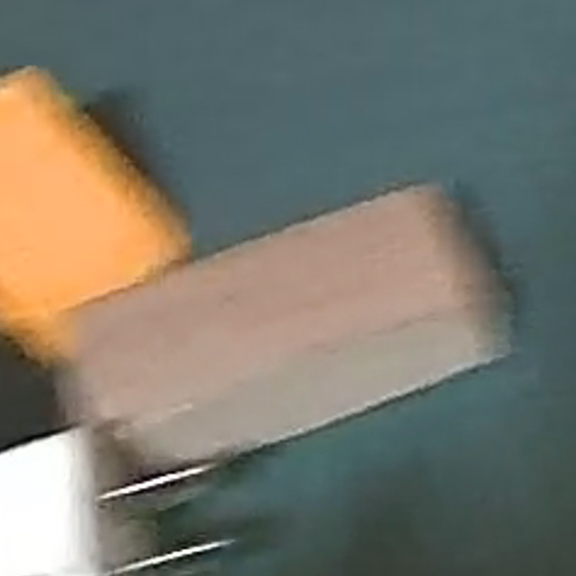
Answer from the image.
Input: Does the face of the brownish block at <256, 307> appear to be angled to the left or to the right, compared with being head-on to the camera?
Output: left
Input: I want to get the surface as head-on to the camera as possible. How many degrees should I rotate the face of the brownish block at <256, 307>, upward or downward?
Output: turn it 40 degrees down
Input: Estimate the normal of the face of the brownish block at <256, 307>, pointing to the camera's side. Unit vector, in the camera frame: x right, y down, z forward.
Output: x=-0.23, y=-0.64, z=-0.73
